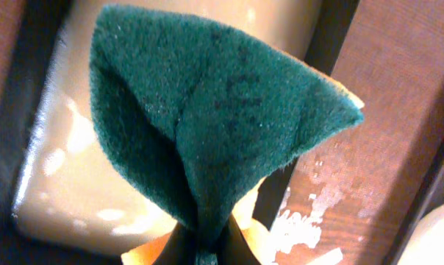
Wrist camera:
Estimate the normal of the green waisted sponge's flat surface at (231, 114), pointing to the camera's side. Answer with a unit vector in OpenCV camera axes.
(0.09, 0.02, -1.00)

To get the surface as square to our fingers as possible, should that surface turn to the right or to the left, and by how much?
turn it 2° left

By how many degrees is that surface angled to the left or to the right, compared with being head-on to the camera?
8° right

